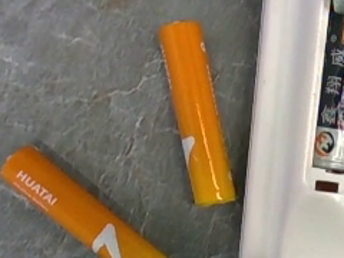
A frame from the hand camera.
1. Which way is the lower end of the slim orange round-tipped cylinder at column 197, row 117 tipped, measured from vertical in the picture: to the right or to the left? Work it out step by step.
Ends: lower column 215, row 204; upper column 177, row 22
Result: To the right.
